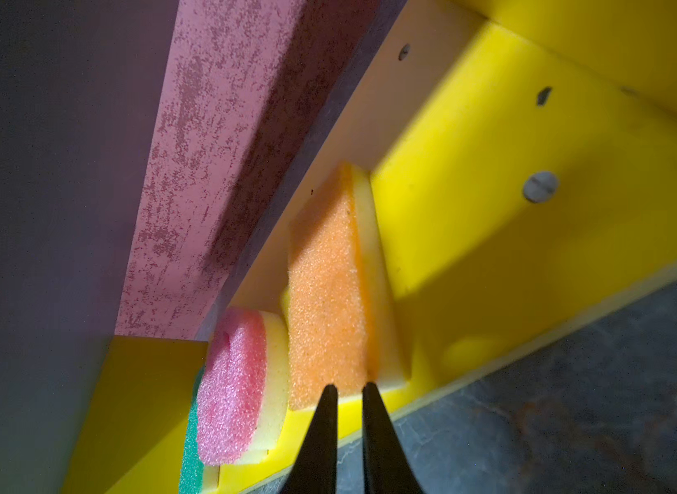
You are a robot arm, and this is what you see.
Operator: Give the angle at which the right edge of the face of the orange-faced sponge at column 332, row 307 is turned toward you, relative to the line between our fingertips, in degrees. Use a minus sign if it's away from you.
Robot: 52
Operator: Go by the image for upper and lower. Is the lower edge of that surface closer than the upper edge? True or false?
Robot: true
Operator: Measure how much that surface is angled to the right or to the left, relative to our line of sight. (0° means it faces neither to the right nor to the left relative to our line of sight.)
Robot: left by 55°
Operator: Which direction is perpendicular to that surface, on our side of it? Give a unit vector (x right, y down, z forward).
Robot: x=-0.80, y=-0.24, z=-0.55
